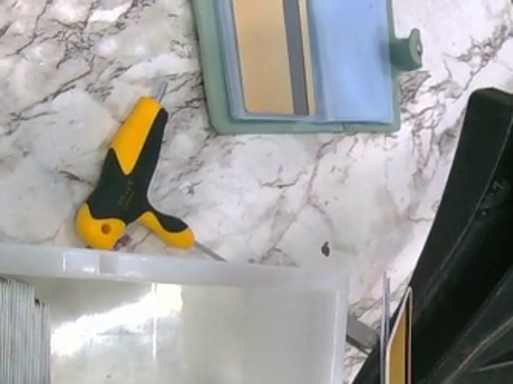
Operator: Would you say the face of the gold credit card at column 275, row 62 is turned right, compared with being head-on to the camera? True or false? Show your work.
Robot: Normal (right, down, forward): x=0.64, y=-0.04, z=-0.77
Result: True
